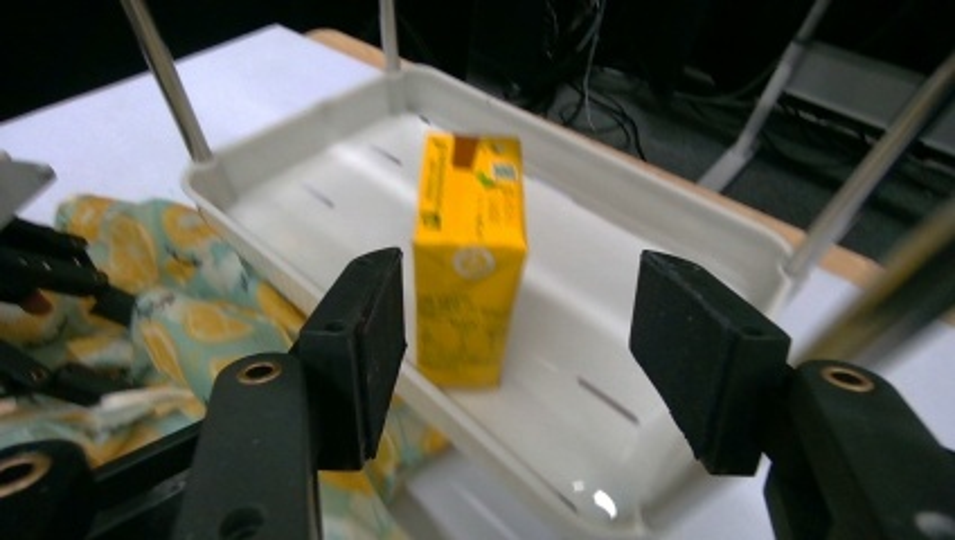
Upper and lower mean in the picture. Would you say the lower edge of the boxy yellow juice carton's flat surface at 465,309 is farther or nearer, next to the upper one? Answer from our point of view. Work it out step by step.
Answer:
Normal (right, down, forward): x=0.01, y=0.73, z=-0.68
Result: farther
